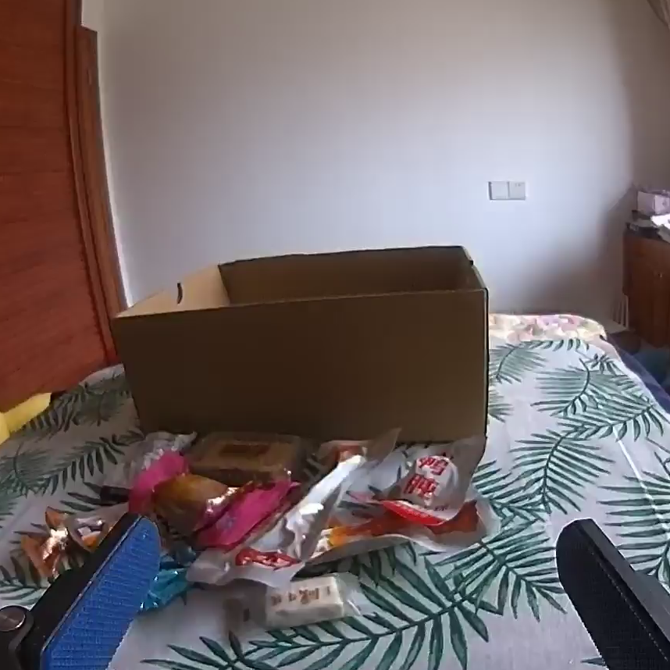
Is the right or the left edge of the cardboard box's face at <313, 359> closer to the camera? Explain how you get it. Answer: Normal (right, down, forward): (-0.16, 0.35, -0.92)
Result: right
